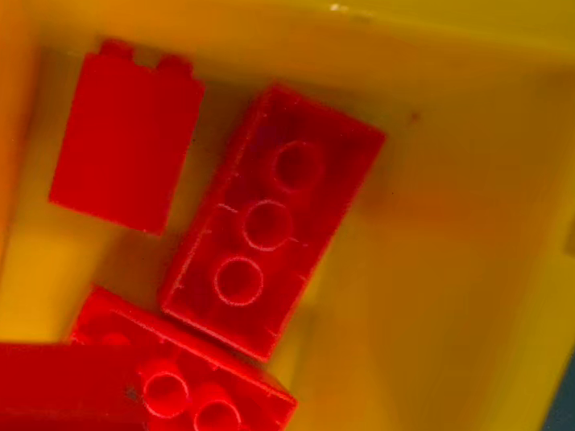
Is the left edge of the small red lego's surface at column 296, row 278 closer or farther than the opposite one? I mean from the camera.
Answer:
Closer
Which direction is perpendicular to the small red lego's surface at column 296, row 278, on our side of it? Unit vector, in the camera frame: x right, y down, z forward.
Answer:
x=0.33, y=0.02, z=-0.94
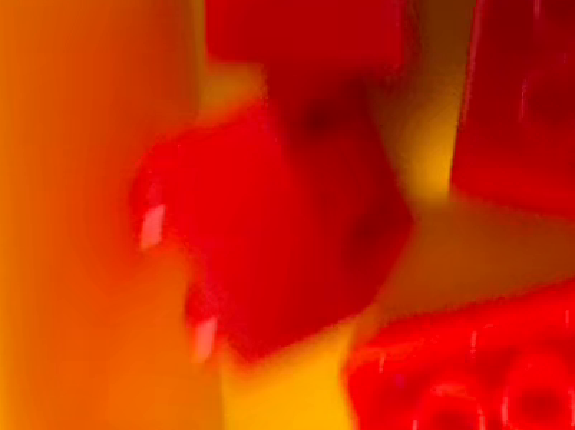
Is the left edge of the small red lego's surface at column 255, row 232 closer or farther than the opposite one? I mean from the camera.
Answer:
Closer
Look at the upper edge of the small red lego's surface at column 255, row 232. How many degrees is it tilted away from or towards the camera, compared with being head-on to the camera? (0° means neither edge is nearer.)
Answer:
2° away from the camera
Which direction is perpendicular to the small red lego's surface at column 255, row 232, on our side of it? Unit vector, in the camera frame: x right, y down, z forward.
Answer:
x=0.34, y=-0.05, z=-0.94
